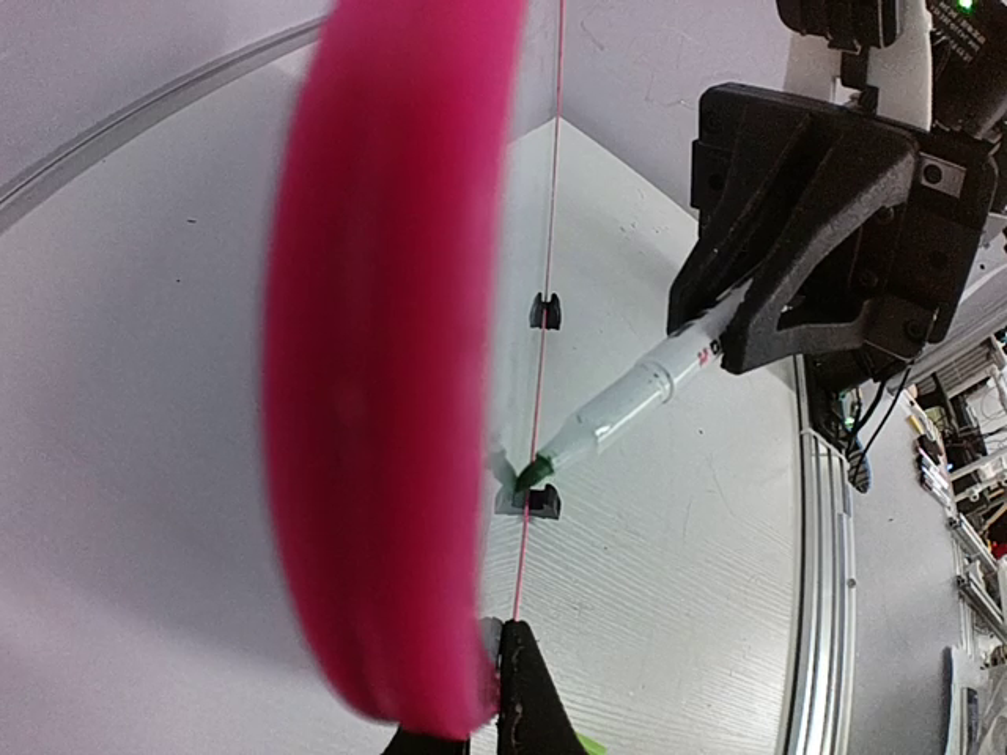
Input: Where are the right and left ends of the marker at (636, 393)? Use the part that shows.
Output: (754, 292) and (515, 489)
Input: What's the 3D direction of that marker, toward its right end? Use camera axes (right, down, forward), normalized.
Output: x=0.76, y=-0.50, z=0.42
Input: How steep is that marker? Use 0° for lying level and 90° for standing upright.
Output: 16 degrees
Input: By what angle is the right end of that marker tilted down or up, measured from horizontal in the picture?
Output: up by 39 degrees
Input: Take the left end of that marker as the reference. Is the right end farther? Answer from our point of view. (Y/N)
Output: Y
